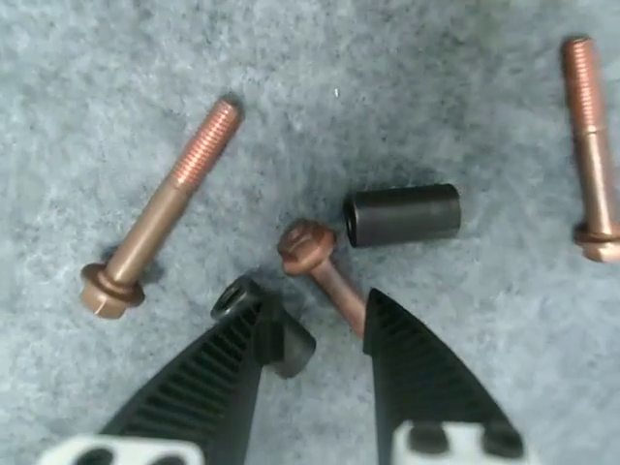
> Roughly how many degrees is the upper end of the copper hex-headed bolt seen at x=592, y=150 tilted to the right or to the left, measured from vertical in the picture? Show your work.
Ends: upper x=577, y=36; lower x=606, y=261
Result: To the left by 8 degrees
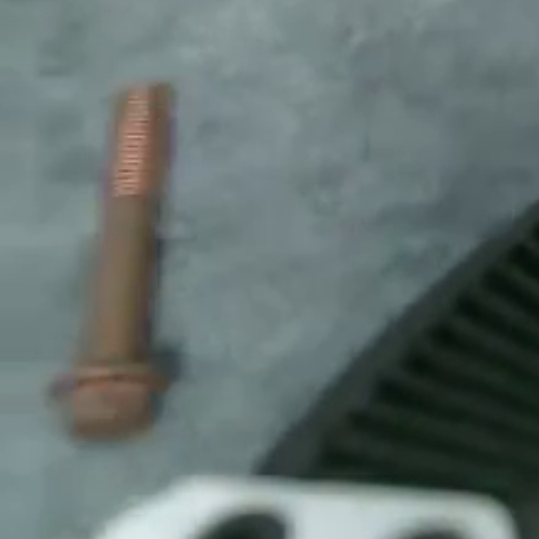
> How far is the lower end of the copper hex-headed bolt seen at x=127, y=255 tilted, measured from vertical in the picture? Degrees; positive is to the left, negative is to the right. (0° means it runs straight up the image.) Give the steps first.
Ends: lower x=108, y=438; upper x=146, y=84
Result: 6
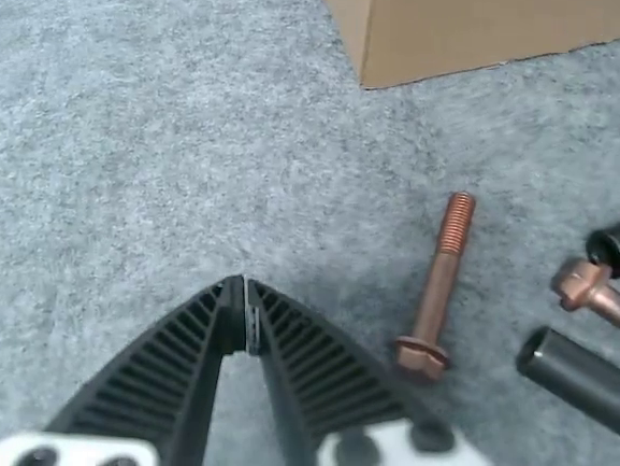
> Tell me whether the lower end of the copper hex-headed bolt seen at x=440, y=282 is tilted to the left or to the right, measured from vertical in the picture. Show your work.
Ends: lower x=415, y=374; upper x=464, y=192
Result: To the left
